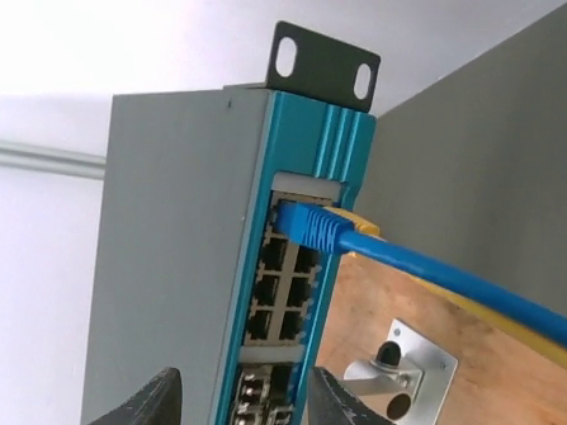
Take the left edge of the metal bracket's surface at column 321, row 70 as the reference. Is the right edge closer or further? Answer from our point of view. further
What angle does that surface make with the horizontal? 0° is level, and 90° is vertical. 87 degrees
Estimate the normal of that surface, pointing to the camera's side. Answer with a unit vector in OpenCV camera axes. x=0.48, y=0.12, z=-0.87
